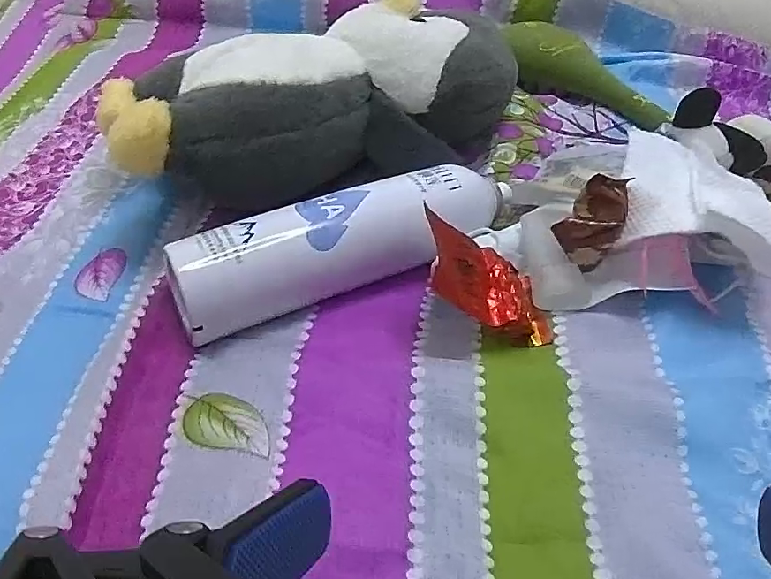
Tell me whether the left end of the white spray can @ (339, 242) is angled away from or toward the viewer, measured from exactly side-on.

toward the viewer

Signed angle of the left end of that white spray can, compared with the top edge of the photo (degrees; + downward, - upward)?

21

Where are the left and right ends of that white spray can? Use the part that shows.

(177, 308) and (506, 183)

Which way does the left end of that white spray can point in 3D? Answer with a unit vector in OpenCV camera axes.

[-0.85, 0.35, -0.39]

